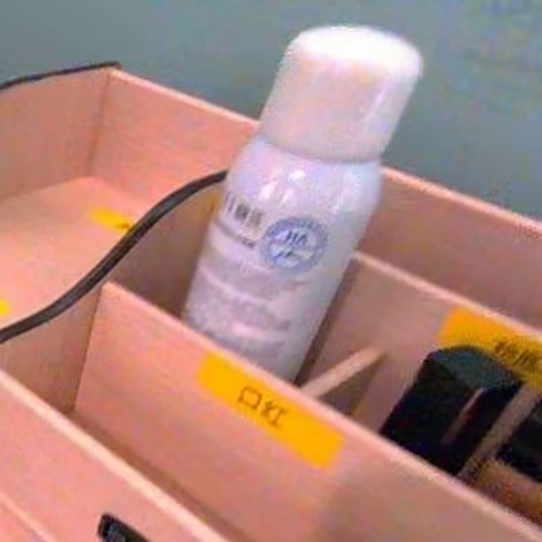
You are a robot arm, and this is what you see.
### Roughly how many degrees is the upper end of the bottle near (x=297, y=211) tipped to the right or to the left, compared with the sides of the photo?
20 degrees right.

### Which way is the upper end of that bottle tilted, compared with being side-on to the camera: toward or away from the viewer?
Toward.

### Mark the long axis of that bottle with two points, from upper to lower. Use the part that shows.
(x=366, y=27) and (x=240, y=366)

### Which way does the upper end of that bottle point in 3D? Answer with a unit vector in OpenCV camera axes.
(0.28, -0.90, -0.32)

